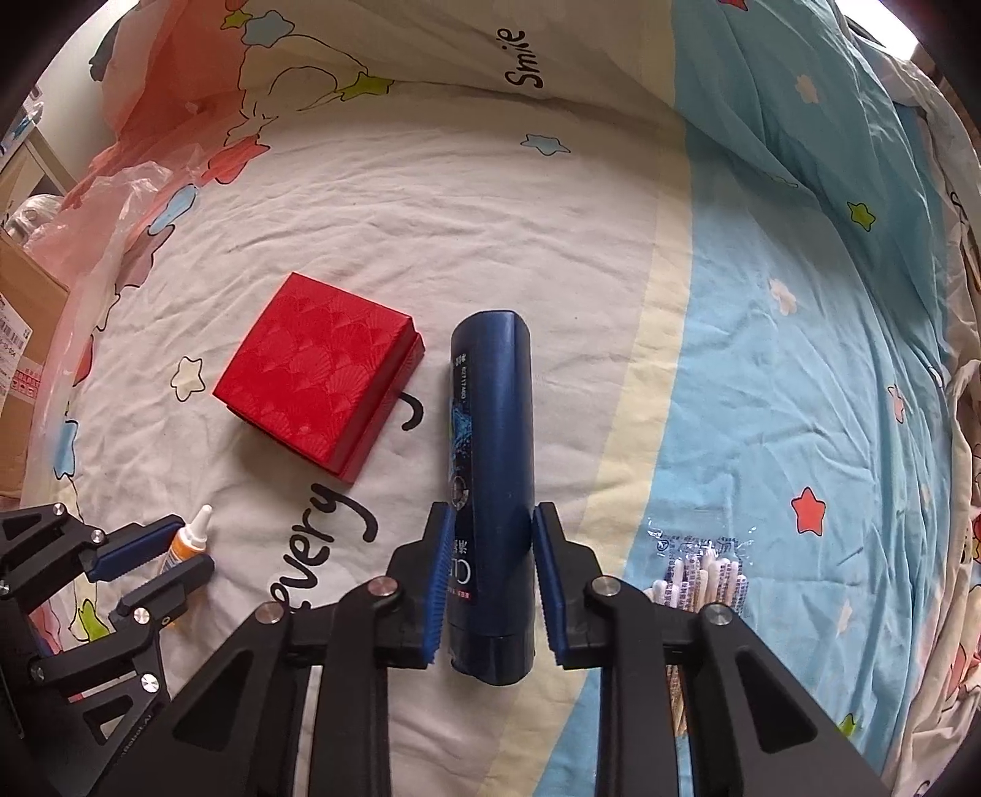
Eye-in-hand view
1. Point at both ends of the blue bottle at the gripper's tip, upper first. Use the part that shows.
column 486, row 310 and column 498, row 686
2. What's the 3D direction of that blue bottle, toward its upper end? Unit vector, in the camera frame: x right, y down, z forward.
(-0.03, -0.97, 0.25)
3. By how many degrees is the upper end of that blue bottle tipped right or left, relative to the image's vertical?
Left by 2°
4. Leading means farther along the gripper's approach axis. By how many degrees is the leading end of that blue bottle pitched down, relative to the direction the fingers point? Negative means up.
-64
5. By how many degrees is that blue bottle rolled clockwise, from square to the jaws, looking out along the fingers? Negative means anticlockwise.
-2
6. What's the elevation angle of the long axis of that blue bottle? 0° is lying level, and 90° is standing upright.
4°
